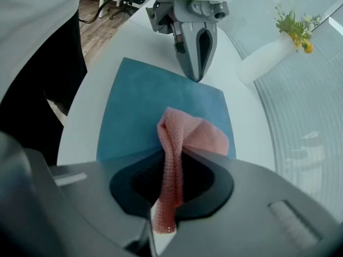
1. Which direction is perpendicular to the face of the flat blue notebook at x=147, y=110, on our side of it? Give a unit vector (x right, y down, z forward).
x=0.44, y=-0.16, z=-0.88
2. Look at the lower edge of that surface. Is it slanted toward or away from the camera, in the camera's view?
toward
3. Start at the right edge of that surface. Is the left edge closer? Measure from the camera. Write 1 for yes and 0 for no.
1
